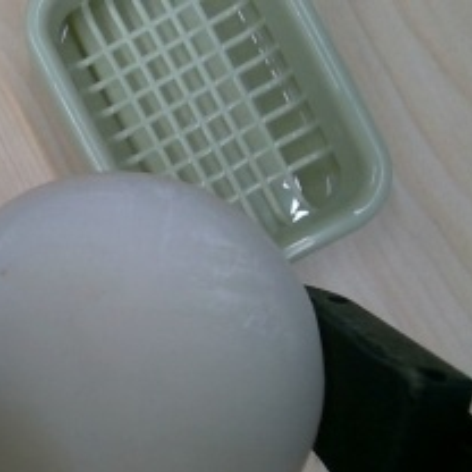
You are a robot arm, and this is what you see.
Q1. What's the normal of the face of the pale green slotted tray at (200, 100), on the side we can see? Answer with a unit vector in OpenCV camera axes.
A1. [0.26, -0.08, -0.96]

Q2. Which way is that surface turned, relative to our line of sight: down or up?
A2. Up

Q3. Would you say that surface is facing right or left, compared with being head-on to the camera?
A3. Right

